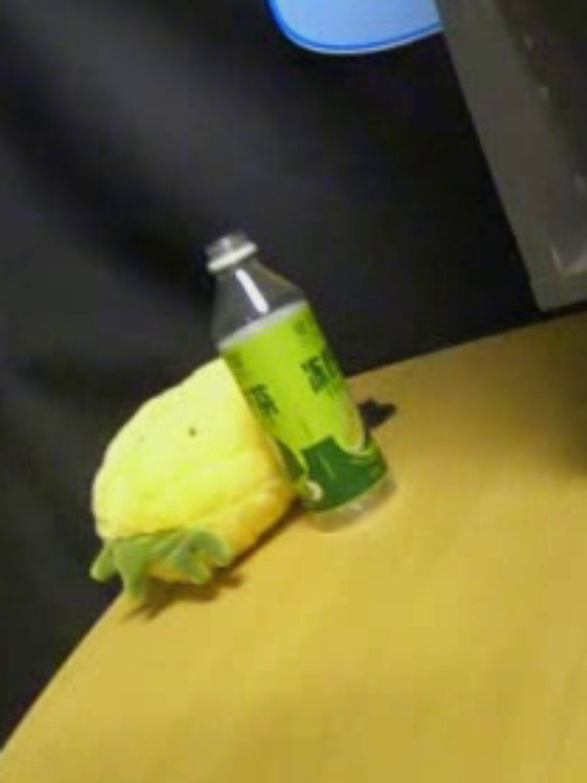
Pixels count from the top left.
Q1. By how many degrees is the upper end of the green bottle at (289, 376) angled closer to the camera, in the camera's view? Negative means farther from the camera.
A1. 5

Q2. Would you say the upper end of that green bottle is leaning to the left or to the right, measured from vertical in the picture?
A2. to the left

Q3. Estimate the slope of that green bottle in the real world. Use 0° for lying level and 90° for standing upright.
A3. 82°

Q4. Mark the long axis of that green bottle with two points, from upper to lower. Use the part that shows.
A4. (224, 238) and (366, 513)

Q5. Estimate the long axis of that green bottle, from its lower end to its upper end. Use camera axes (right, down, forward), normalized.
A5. [-0.46, -0.88, -0.10]

